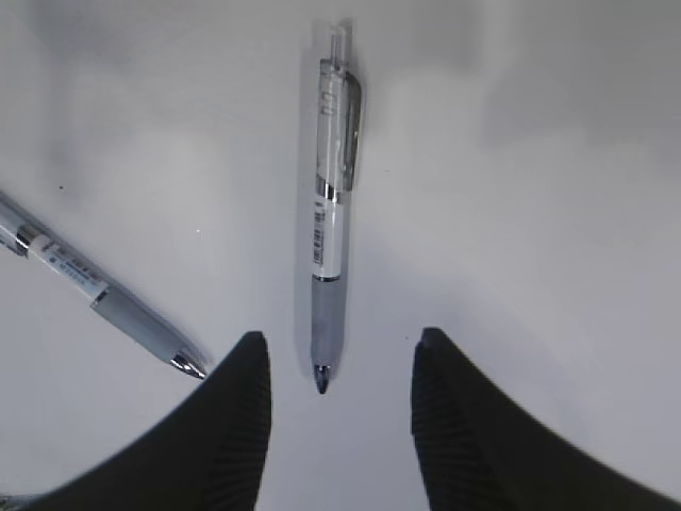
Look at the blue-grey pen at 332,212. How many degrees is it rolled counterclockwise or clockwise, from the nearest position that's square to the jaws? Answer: clockwise by 3 degrees
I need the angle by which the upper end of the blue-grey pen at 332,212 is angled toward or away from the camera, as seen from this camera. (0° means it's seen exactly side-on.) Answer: toward the camera by 15 degrees
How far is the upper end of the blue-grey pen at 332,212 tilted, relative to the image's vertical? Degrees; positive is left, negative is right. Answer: -3
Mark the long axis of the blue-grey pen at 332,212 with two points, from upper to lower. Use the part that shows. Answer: 341,25 and 324,393
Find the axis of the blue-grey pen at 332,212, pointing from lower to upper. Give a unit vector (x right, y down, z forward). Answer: x=0.05, y=-0.95, z=-0.32
